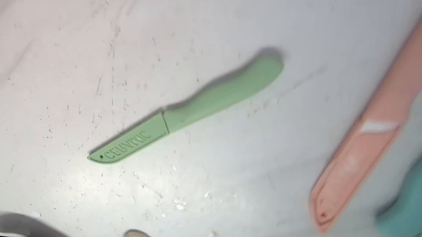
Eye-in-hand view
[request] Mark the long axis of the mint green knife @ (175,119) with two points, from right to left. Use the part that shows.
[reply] (283,64) and (90,162)
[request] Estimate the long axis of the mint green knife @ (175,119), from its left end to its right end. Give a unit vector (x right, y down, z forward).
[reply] [0.89, -0.46, -0.07]
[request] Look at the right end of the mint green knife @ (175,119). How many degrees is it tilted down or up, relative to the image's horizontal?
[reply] Up by 27 degrees.
